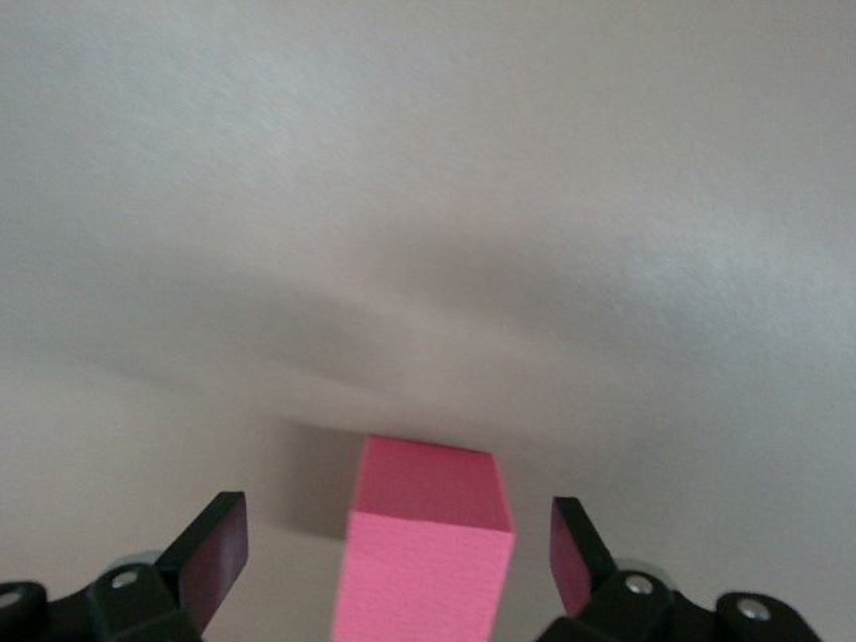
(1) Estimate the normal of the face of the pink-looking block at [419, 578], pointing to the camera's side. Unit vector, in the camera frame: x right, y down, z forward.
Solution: (0.01, 0.21, -0.98)
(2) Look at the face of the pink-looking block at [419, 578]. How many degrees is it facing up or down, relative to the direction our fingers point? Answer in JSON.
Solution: {"direction": "down", "degrees": 8}
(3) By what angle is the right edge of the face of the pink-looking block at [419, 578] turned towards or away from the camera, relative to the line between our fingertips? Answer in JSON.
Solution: {"direction": "away", "degrees": 1}
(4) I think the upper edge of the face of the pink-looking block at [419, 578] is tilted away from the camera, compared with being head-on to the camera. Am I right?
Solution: No
